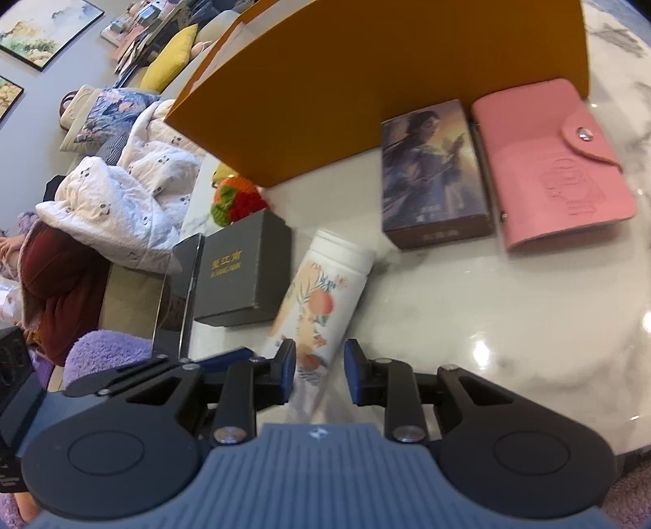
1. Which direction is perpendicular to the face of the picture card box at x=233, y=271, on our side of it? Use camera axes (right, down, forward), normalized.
x=-0.56, y=-0.32, z=-0.77
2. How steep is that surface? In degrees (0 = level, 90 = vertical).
2°
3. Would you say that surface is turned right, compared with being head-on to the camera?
no
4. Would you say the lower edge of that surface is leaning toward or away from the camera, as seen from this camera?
toward the camera
